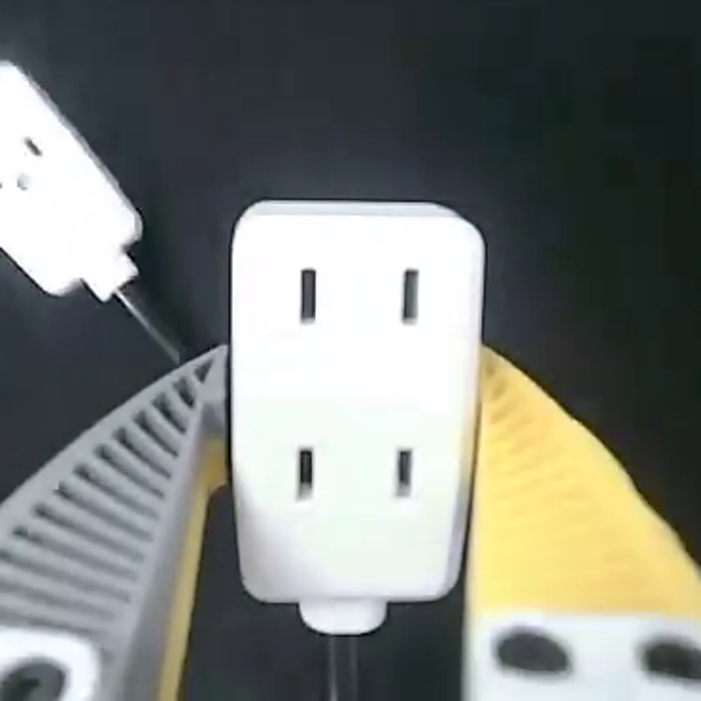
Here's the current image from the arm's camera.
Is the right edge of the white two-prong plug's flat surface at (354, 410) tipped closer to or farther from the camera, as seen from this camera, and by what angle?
2 degrees farther
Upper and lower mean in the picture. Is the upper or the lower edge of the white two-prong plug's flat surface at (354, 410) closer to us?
Upper
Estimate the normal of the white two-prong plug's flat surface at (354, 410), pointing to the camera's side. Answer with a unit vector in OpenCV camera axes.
[0.03, 0.29, -0.96]
